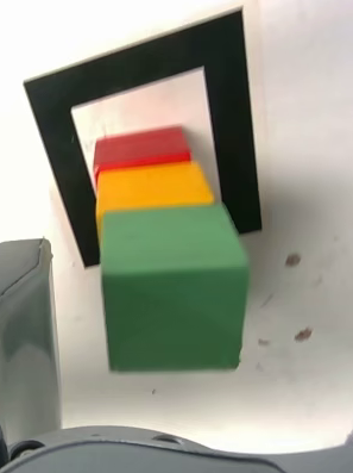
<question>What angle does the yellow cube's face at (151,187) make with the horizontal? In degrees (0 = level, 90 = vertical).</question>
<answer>90 deg</answer>
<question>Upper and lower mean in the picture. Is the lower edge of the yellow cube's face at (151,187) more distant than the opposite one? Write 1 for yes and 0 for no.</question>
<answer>0</answer>
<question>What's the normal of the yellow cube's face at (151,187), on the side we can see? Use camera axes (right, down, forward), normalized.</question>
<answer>x=-0.03, y=-0.87, z=-0.48</answer>
